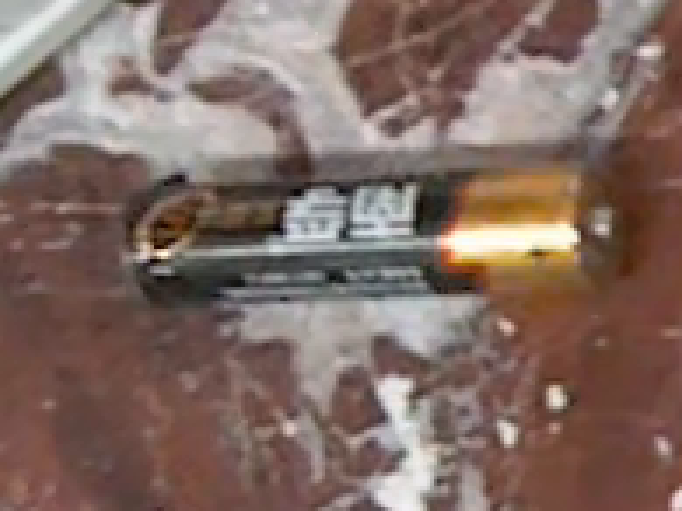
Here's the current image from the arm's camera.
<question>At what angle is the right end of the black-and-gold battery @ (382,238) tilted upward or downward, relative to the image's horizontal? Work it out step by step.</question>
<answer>Ends: right (620,222); left (129,255)
Result: Up by 4 degrees</answer>
